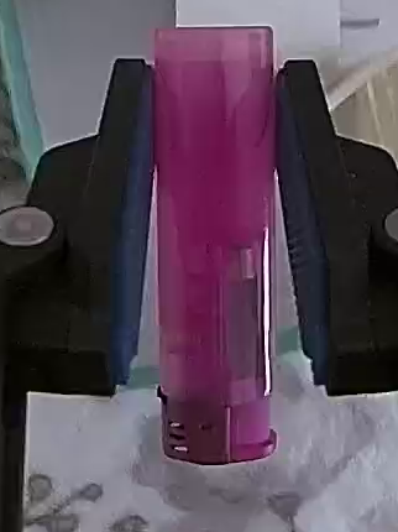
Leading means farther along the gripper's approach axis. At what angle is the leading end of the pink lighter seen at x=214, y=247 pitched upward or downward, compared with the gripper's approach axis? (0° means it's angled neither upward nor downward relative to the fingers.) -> upward by 65°
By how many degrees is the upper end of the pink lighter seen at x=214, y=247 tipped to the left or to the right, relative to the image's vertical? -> to the left by 2°
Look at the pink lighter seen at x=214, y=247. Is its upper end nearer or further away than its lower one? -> nearer
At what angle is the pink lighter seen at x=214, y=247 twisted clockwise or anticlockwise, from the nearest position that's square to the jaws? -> anticlockwise by 2°
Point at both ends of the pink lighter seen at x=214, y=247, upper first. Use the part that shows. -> x=208, y=27 and x=220, y=464
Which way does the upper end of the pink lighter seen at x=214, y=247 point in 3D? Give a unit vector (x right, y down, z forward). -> [-0.03, -0.95, -0.32]
